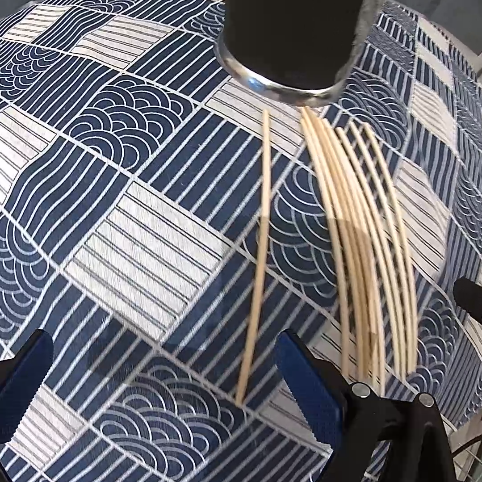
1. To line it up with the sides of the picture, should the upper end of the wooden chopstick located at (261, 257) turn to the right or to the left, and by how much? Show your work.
Ends: upper (265, 108); lower (237, 405)
Result: turn it 5 degrees left
